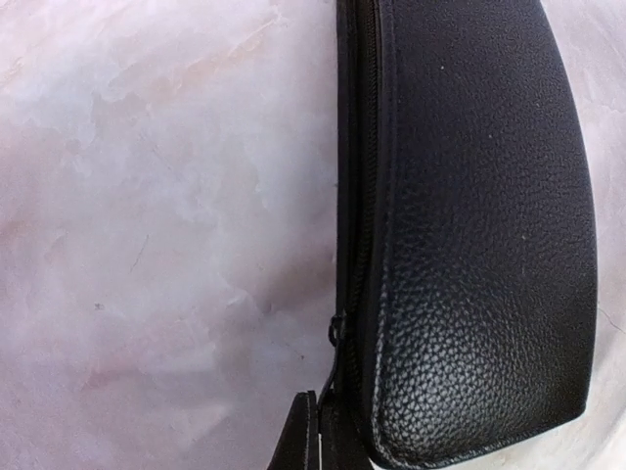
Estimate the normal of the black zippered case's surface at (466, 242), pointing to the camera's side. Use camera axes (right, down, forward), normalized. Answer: x=0.24, y=-0.17, z=-0.95
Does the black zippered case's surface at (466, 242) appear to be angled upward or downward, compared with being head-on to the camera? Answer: Up
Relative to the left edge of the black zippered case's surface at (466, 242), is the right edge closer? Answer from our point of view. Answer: Nope
